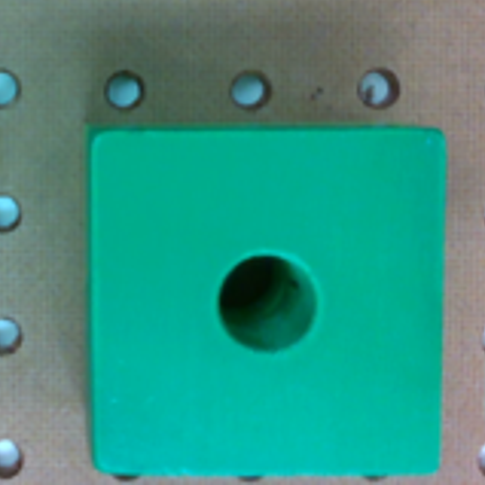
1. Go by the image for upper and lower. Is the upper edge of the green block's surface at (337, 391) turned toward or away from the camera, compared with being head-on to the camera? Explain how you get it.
Normal (right, down, forward): [0.21, 0.19, -0.96]
Result: toward
